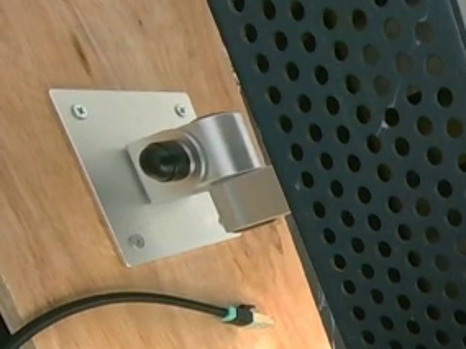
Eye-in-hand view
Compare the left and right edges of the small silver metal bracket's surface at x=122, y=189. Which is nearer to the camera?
Left
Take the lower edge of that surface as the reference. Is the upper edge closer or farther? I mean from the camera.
Farther
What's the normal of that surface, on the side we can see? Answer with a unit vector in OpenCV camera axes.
x=0.72, y=-0.30, z=-0.63
